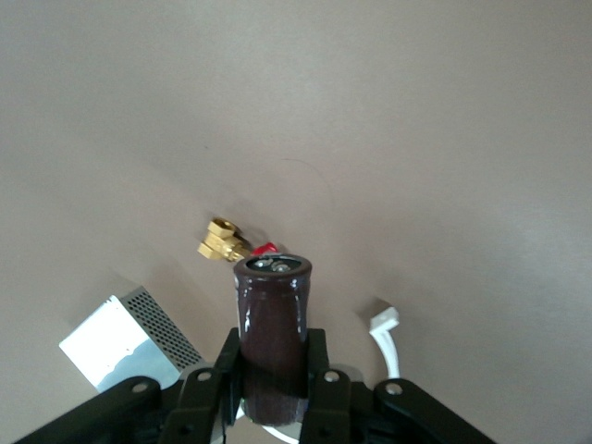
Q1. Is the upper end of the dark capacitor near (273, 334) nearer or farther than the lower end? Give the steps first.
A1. Ends: upper (270, 254); lower (277, 425)
Axis, lower to upper (right, down, forward): x=-0.03, y=-0.99, z=-0.17
Result: Nearer

